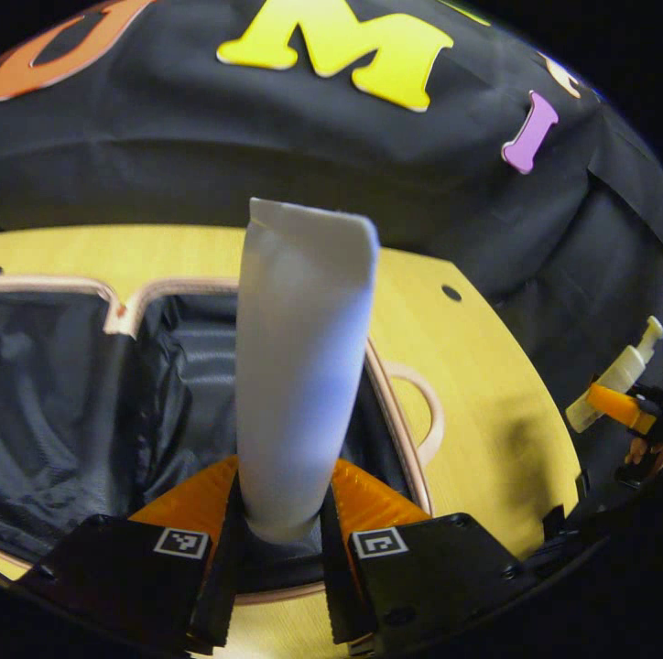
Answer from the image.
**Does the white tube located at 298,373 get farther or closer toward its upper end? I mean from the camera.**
Closer

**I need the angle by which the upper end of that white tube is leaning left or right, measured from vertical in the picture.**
6° right

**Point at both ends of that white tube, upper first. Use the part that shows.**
314,201 and 276,544

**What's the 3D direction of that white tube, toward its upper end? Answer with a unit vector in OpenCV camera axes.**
(0.12, -0.95, -0.31)

